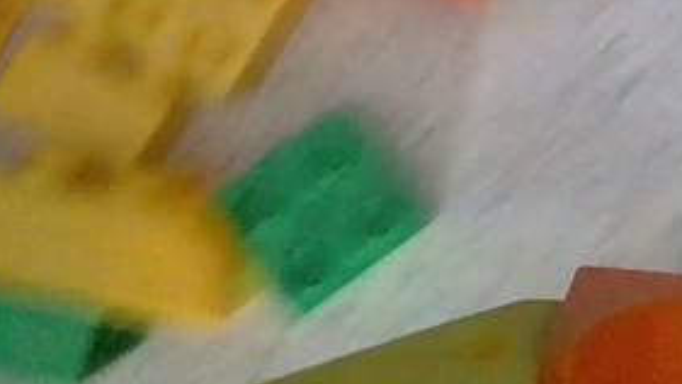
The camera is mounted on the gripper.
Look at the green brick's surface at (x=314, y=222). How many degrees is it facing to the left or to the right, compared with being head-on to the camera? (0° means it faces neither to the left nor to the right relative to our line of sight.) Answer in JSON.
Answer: {"direction": "left", "degrees": 13}
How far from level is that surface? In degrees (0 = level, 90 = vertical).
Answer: 2 degrees
